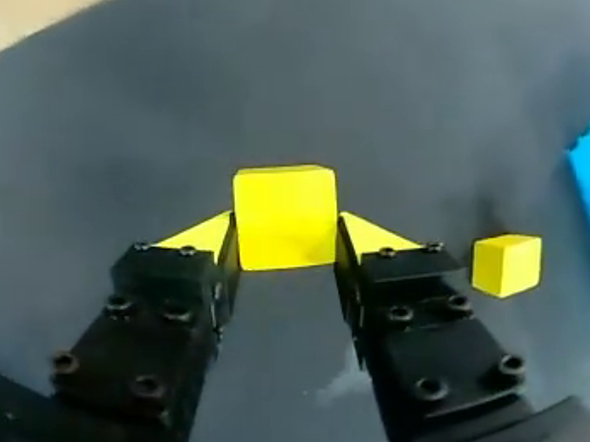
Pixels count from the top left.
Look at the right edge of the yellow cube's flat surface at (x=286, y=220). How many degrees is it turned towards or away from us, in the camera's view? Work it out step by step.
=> Normal (right, down, forward): x=0.04, y=0.08, z=-1.00
Result: 1° away from us
